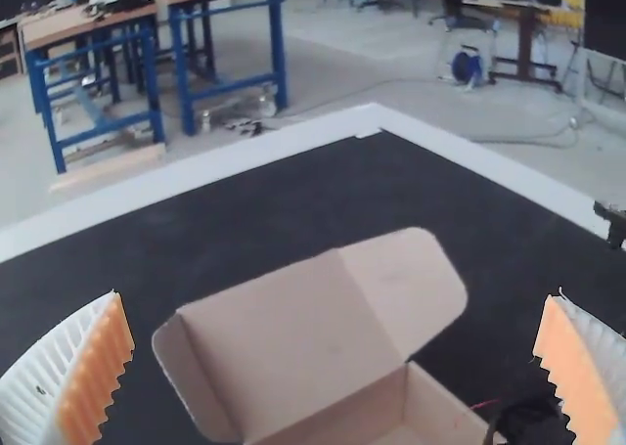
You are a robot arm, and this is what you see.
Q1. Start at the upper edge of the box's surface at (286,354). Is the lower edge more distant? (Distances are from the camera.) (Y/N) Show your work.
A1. Normal (right, down, forward): [0.24, -0.49, -0.84]
Result: N

